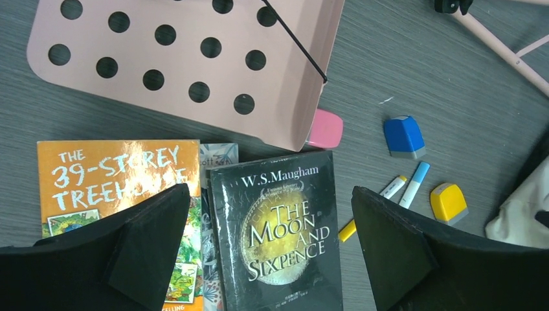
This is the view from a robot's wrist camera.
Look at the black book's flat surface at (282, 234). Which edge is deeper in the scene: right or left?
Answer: Right.
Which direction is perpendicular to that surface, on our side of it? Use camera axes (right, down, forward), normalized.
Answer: x=0.49, y=0.05, z=-0.87
